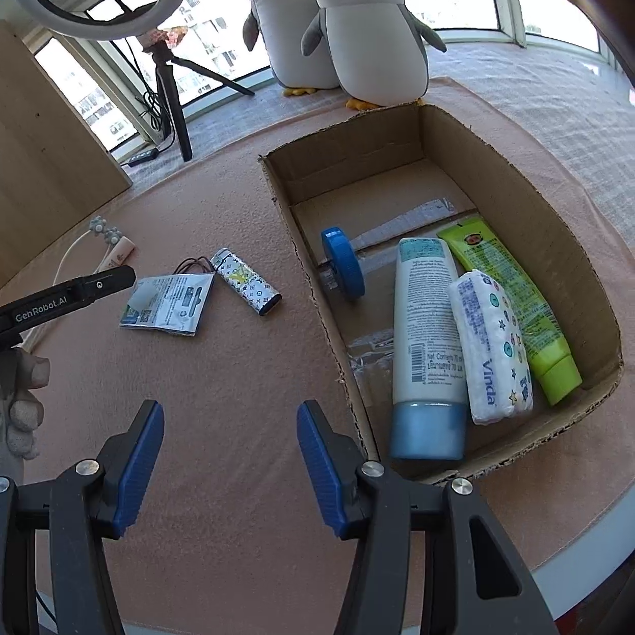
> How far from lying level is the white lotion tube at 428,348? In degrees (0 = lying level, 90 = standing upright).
2 deg
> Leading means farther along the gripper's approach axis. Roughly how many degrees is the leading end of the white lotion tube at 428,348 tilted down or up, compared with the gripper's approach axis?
51 deg up
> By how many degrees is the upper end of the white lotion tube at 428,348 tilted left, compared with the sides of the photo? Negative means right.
3
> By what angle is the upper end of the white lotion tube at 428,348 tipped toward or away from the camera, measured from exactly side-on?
25 deg away from the camera
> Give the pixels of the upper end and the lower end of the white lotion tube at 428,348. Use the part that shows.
414,237 and 425,460
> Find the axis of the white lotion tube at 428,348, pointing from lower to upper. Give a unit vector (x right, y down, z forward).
x=0.07, y=-0.88, z=0.46
